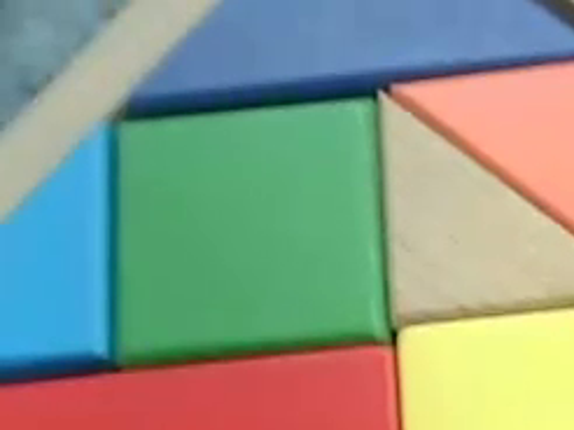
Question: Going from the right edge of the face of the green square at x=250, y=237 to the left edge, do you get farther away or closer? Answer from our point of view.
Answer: farther away

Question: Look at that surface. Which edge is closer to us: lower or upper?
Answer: lower

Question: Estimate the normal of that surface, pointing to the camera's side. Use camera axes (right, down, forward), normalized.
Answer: [-0.39, -0.45, -0.81]

